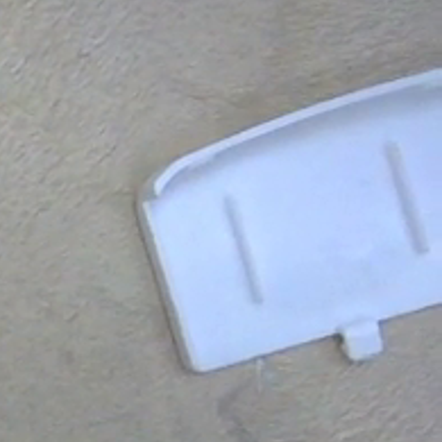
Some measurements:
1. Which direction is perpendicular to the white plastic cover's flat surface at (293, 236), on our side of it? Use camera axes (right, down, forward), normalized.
x=0.47, y=-0.02, z=-0.88
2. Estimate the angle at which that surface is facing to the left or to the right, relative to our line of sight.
to the right by 31°
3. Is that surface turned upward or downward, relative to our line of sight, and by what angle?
0°
